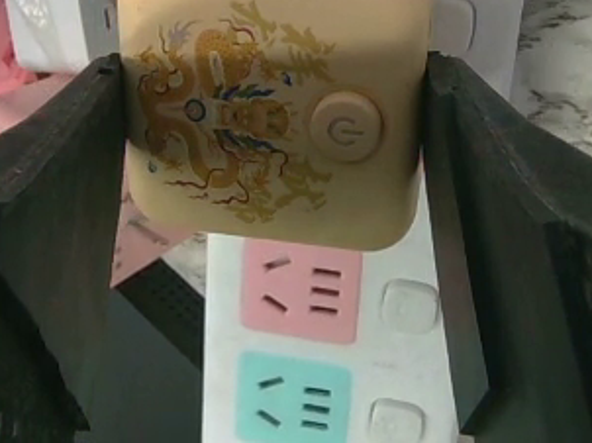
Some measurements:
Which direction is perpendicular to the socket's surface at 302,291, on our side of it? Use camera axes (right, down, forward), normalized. x=-0.23, y=0.56, z=-0.80
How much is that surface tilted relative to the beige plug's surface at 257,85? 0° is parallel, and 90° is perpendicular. 3°
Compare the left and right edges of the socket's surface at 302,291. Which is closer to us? right
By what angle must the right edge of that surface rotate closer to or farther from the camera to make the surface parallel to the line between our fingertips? turn it 12° farther from the camera
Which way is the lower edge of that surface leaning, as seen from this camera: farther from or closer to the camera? farther
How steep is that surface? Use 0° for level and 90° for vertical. 24°
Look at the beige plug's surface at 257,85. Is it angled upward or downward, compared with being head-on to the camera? down
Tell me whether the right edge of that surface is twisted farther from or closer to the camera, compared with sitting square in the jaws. closer
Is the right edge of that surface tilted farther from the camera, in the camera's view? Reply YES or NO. NO
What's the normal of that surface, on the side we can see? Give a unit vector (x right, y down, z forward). x=-0.19, y=0.55, z=-0.81
